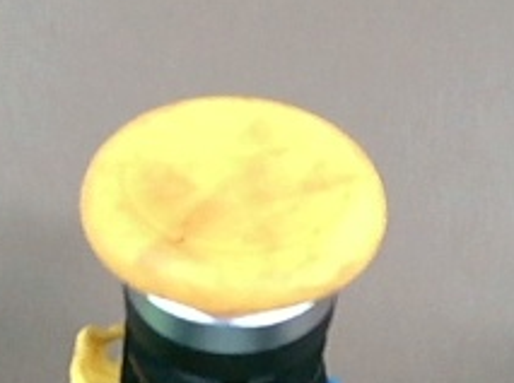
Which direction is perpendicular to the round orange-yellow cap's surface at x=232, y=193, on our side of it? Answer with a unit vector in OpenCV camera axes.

[0.00, -0.69, -0.72]

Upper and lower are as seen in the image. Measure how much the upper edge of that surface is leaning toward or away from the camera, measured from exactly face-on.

Away from the camera by 44 degrees.

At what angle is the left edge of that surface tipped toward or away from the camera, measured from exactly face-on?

Away from the camera by 1 degree.

